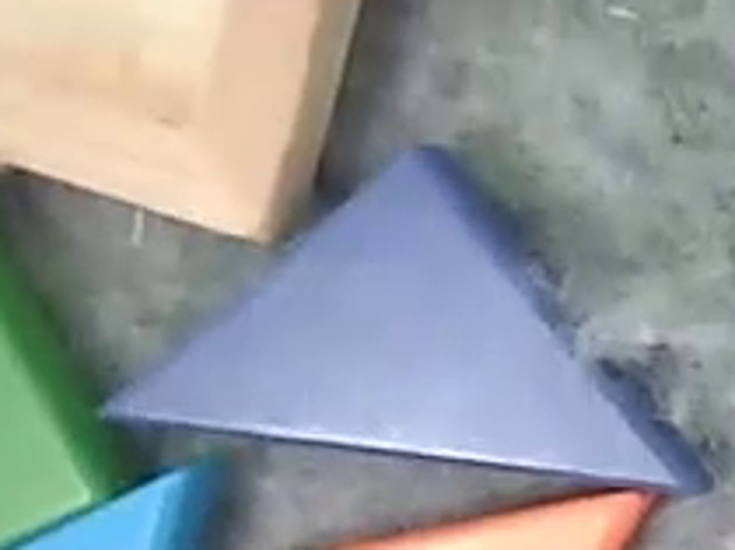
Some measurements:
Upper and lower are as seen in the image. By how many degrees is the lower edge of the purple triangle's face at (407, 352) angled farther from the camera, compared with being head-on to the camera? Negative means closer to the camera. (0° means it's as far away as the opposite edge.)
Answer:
7
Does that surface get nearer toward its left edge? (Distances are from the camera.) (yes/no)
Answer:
no
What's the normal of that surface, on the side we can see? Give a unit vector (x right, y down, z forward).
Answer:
(-0.36, 0.06, -0.93)
